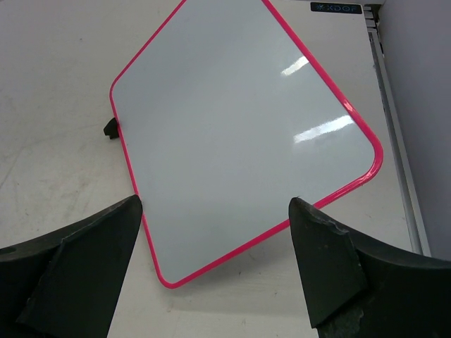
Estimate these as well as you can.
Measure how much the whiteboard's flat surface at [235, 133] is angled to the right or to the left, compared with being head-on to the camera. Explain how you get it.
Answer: Normal (right, down, forward): [-0.57, -0.17, -0.81]
Result: 34° left
